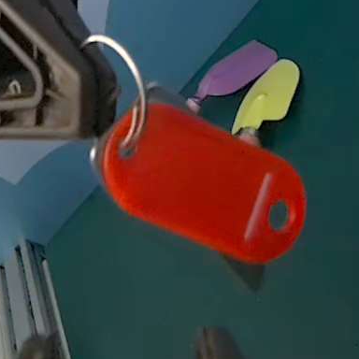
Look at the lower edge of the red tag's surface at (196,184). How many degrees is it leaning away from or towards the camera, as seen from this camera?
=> away by 20 deg
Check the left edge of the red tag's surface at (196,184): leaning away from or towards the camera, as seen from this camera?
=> towards
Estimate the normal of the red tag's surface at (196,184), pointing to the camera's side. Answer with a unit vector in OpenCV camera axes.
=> x=0.30, y=0.31, z=-0.90
